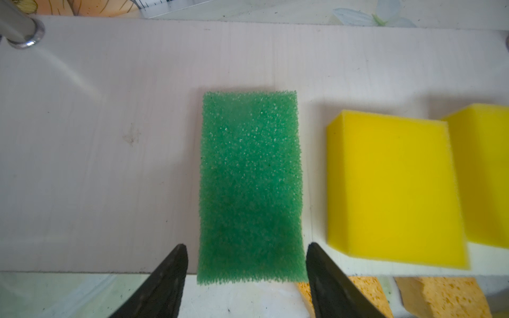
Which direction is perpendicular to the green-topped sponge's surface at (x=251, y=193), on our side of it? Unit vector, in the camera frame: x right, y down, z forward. (0.06, -0.21, -0.98)
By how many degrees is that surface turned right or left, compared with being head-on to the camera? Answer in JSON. {"direction": "right", "degrees": 3}
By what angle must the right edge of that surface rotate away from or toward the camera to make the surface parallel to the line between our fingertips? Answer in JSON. {"turn": "toward", "degrees": 1}
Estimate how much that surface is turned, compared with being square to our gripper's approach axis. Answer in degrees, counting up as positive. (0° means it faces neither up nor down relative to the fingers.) 40
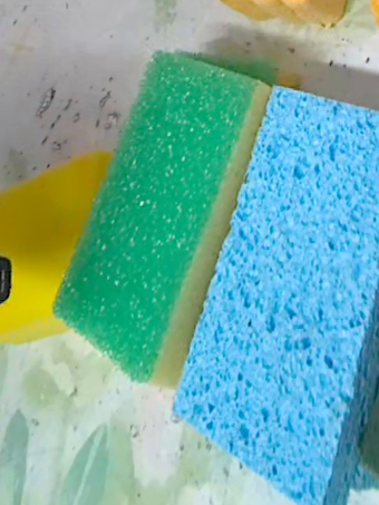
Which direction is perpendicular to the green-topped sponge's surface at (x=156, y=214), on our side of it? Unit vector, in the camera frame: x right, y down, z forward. (-0.71, -0.15, -0.69)
